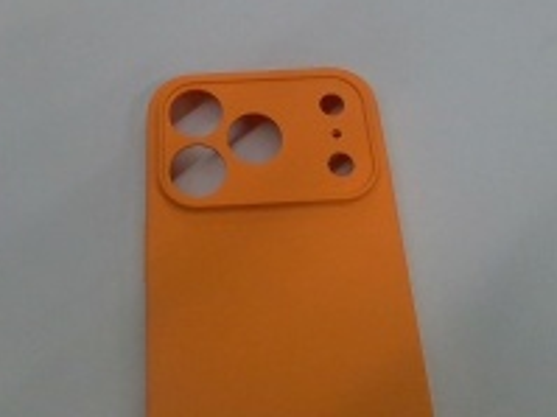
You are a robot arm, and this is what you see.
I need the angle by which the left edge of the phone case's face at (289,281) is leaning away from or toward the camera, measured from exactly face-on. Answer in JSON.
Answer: {"direction": "toward", "degrees": 6}
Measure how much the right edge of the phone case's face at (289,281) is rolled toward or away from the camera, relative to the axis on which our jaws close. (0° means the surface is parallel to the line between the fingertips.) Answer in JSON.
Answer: {"direction": "toward", "degrees": 1}
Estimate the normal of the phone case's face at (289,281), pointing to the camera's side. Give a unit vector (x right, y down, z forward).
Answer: (0.08, -0.24, -0.97)
